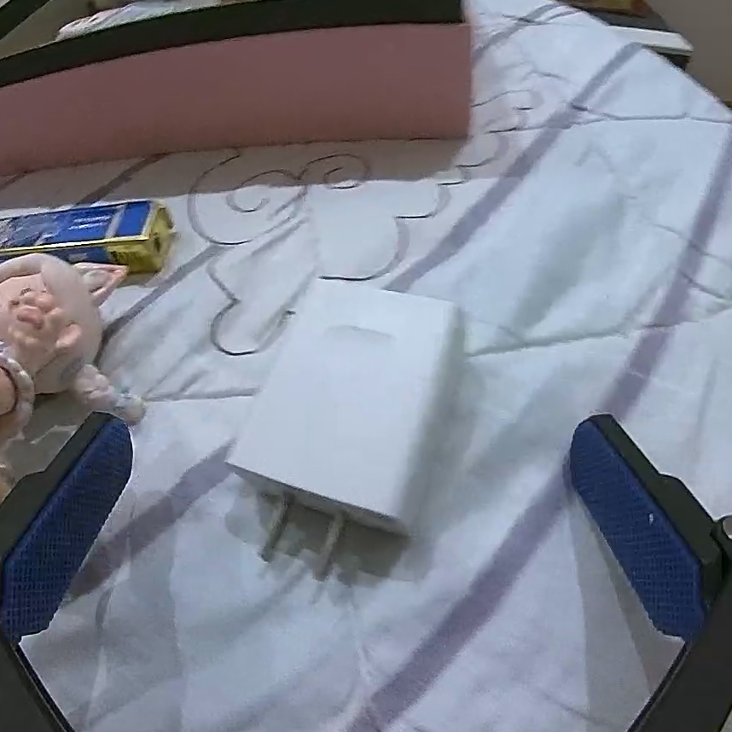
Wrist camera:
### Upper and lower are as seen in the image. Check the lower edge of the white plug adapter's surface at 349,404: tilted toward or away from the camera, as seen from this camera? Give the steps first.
Normal (right, down, forward): (-0.11, -0.51, -0.85)
Result: Toward.

